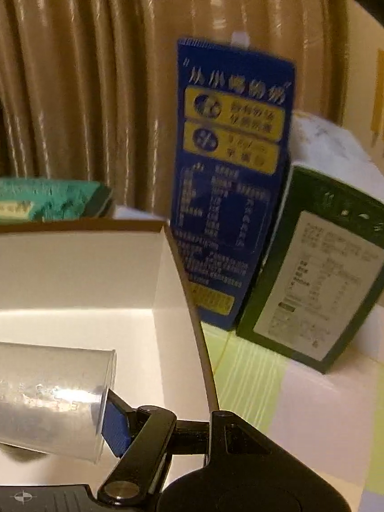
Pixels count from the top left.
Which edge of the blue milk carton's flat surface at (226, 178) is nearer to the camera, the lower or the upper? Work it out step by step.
Normal (right, down, forward): (-0.24, 0.56, -0.79)
Result: upper
